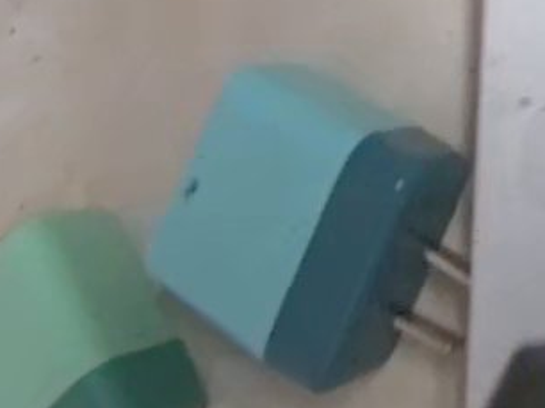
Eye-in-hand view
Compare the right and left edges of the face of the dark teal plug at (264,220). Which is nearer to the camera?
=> The right edge
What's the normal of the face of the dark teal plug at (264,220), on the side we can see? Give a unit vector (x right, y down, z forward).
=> x=-0.58, y=0.08, z=-0.81
